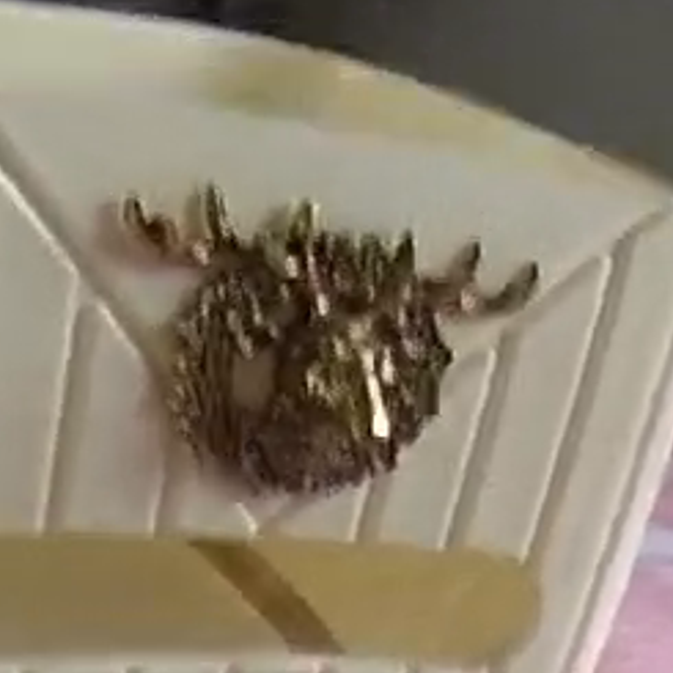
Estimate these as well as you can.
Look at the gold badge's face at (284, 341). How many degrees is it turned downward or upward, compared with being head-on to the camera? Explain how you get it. Normal (right, down, forward): x=0.49, y=0.29, z=-0.82
Result: Downward by 19 degrees.
